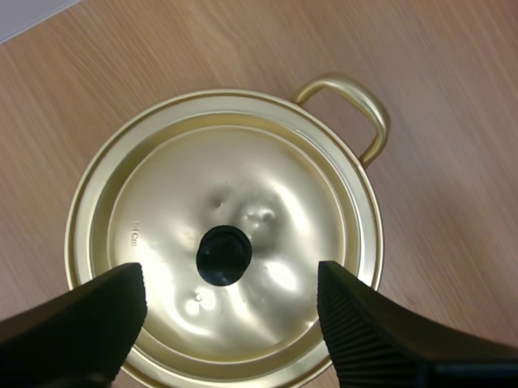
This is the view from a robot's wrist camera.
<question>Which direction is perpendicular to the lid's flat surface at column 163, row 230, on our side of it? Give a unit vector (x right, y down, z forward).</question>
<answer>[0.00, -0.04, -1.00]</answer>
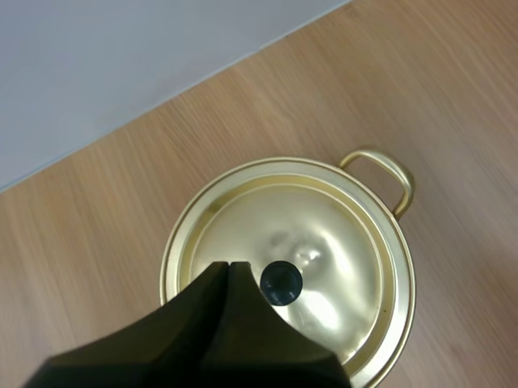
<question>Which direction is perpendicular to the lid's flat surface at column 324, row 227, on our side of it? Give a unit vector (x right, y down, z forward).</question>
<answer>[-0.12, -0.24, -0.96]</answer>
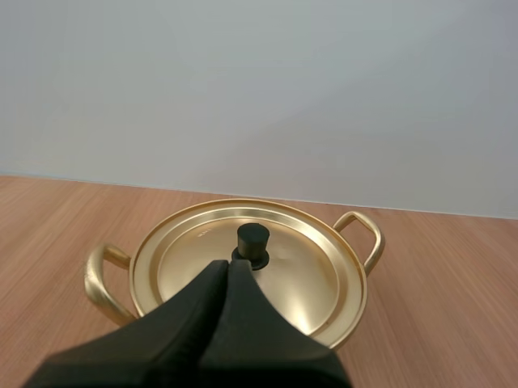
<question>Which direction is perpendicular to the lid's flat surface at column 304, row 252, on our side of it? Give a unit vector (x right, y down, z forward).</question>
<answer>[0.11, -0.87, -0.48]</answer>
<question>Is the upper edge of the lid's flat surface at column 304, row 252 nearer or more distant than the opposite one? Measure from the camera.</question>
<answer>More distant</answer>
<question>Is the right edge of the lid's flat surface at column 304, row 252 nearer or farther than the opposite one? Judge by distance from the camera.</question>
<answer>Farther</answer>
